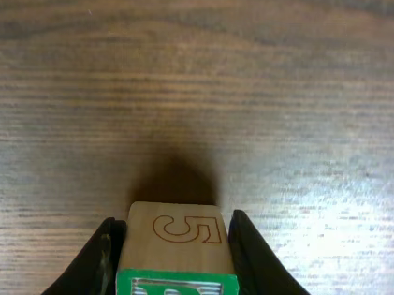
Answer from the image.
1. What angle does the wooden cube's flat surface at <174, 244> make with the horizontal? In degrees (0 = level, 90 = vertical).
88 degrees.
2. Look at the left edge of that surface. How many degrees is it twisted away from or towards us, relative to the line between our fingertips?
Towards by 2 degrees.
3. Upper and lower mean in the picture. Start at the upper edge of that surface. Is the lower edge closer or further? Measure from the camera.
Closer.
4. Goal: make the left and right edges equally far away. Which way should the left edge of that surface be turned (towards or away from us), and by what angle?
Turn it away from us by 6 degrees.
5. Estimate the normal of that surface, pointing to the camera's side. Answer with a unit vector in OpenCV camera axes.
x=0.09, y=-0.92, z=-0.38
